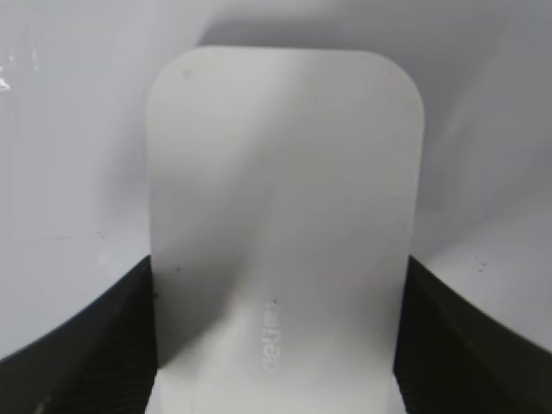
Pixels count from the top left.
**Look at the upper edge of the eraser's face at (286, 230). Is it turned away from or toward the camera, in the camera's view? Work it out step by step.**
Normal (right, down, forward): (-0.07, 0.26, -0.96)
Result: toward

